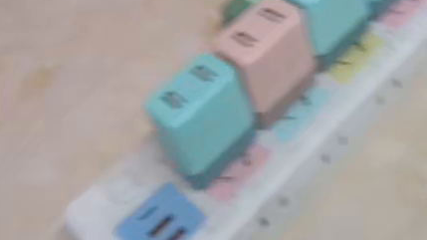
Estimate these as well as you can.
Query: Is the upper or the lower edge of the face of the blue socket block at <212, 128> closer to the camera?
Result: upper
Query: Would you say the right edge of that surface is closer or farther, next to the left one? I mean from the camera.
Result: farther
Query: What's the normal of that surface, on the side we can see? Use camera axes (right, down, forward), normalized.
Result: [0.61, 0.45, -0.65]
